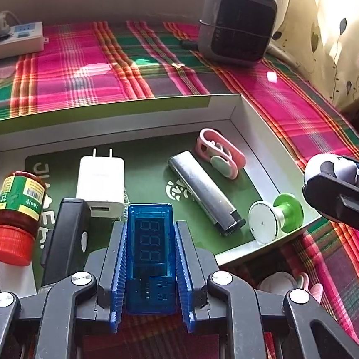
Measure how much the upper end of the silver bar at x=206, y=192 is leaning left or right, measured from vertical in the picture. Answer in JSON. {"direction": "left", "degrees": 36}
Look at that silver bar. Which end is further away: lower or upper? Upper.
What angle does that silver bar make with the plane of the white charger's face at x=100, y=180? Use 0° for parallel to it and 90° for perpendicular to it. 1 degree.
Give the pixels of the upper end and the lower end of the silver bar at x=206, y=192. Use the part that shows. x=177, y=152 and x=235, y=231
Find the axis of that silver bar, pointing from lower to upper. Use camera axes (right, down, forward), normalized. [-0.52, -0.75, 0.41]
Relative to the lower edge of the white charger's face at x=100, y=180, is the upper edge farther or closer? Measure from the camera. Farther.
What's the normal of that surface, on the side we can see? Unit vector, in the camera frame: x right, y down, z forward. [0.25, -0.60, -0.76]
